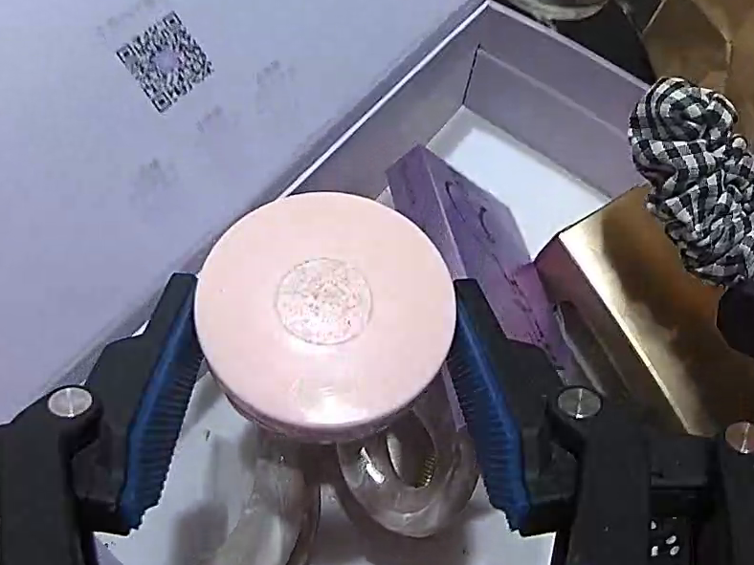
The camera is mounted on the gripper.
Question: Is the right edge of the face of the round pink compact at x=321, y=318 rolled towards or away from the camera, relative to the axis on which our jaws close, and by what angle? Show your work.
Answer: Normal (right, down, forward): [0.07, -0.41, -0.91]
Line between the fingertips: [0.99, -0.01, 0.11]
Result: Towards the camera by 1°.

